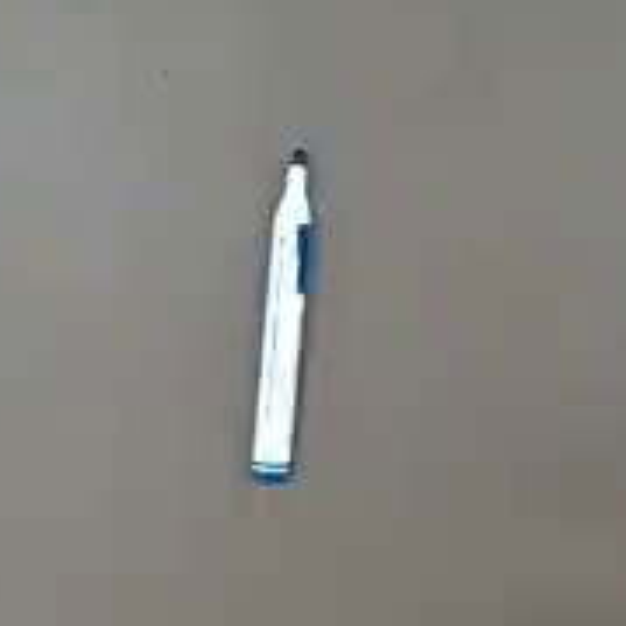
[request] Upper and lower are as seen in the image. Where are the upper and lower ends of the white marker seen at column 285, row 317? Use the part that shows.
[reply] column 300, row 148 and column 270, row 481
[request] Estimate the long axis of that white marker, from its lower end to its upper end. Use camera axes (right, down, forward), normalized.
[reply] (0.09, -1.00, 0.04)
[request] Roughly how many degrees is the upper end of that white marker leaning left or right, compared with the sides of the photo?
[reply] right by 5 degrees
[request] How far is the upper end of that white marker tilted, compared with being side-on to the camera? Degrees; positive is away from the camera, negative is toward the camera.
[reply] 2
